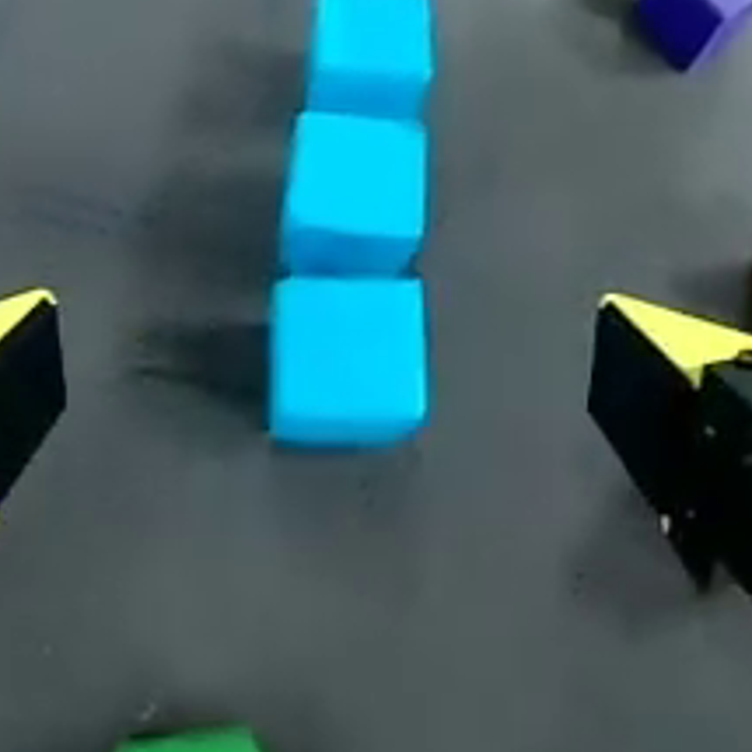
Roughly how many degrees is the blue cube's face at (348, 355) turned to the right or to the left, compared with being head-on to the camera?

9° right.

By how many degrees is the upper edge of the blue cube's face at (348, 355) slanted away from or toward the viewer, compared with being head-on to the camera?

17° away.

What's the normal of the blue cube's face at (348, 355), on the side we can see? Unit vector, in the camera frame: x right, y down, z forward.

(0.17, -0.26, -0.95)

